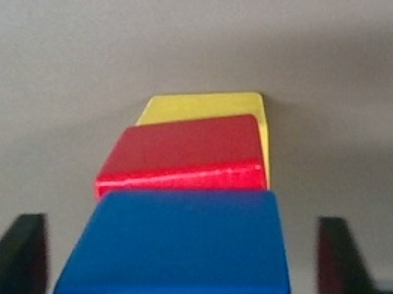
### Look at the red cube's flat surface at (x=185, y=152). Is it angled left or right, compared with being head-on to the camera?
left

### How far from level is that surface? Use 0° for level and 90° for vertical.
90°

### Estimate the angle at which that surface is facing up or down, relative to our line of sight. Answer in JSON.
{"direction": "up", "degrees": 70}

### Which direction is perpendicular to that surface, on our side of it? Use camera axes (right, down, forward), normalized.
x=-0.08, y=-0.94, z=-0.34

